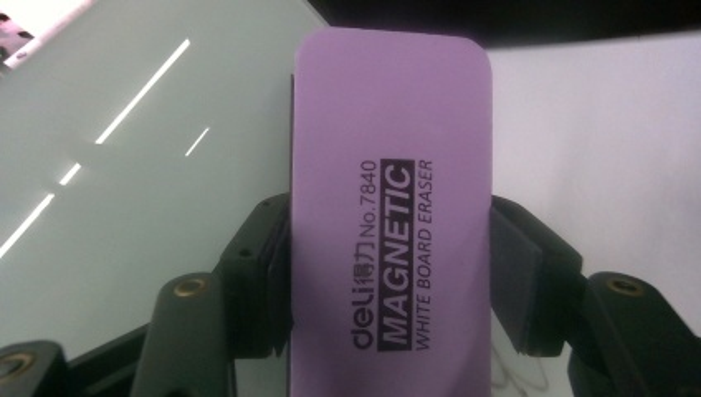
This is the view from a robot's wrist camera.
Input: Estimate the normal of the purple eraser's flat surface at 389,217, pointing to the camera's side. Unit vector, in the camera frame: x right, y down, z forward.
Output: x=0.05, y=-0.09, z=-0.99
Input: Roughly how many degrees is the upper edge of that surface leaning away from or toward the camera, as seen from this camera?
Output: 2° away
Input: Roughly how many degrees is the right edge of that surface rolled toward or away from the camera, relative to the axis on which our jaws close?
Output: 3° away
